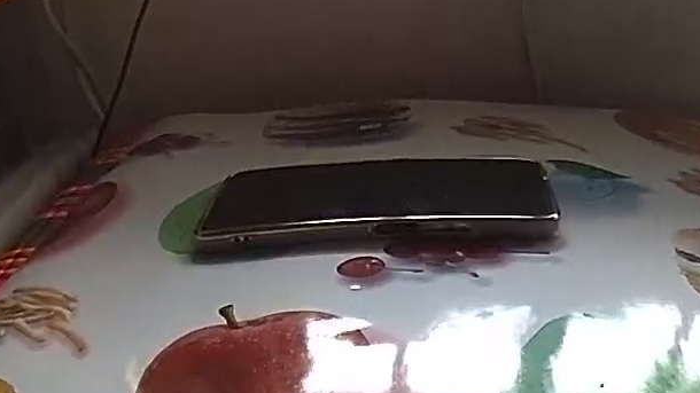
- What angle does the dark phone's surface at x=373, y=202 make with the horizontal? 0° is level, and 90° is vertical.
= 2°
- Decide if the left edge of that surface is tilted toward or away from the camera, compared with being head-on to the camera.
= Away from the camera
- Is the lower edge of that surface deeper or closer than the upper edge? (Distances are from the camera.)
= Closer
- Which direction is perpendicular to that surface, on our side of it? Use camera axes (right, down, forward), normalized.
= [-0.10, -0.90, -0.43]
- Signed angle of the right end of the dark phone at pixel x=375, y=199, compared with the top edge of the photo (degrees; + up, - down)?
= 2
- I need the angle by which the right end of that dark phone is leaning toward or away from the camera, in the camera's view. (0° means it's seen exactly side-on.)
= Toward the camera by 7°
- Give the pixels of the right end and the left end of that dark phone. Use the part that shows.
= x=558, y=201 and x=192, y=214
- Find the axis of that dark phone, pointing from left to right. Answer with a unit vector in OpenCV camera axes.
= [0.99, -0.03, -0.14]
